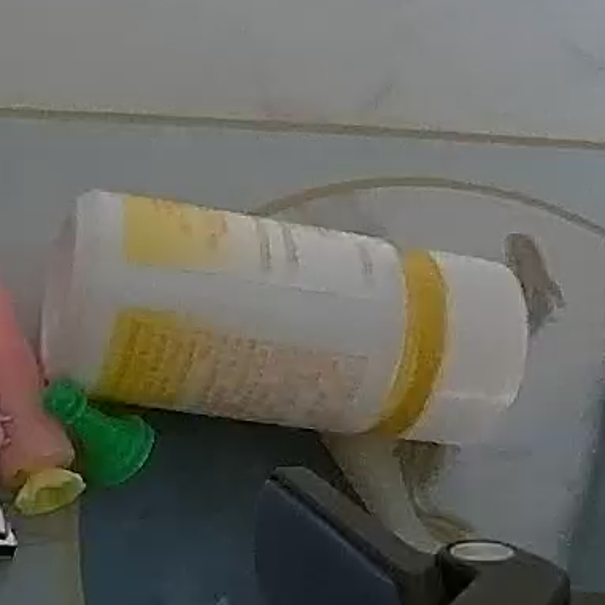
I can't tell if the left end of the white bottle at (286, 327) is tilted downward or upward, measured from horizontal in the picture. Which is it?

Upward.

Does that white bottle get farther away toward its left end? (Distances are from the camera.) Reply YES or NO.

NO

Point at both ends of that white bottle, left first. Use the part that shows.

(46, 281) and (525, 370)

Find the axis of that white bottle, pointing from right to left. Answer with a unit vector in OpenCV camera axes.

(-0.91, -0.18, -0.37)

